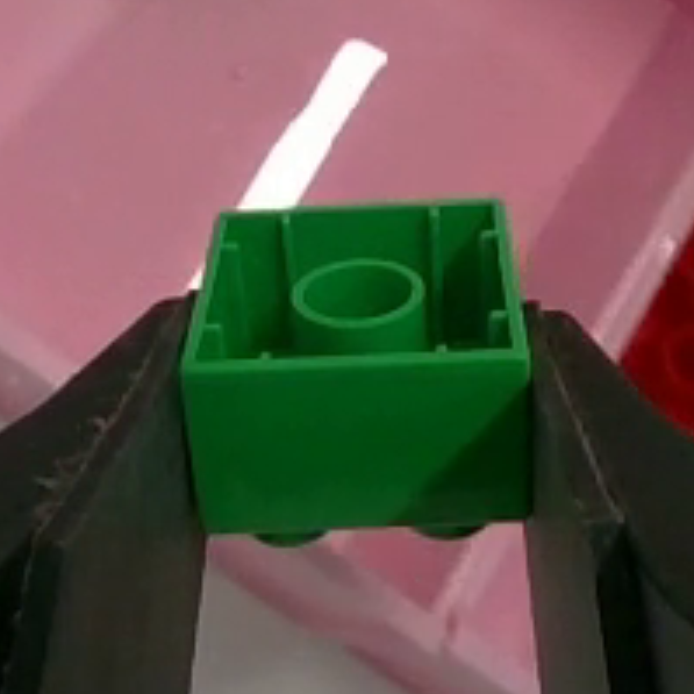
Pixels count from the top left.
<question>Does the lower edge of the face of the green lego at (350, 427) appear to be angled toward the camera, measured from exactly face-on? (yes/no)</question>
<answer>no</answer>
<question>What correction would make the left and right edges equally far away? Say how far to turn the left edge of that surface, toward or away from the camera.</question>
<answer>turn it 2° toward the camera</answer>
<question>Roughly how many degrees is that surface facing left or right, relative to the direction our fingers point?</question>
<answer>1° right</answer>
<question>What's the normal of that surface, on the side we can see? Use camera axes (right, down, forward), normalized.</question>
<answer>x=-0.04, y=0.52, z=-0.85</answer>
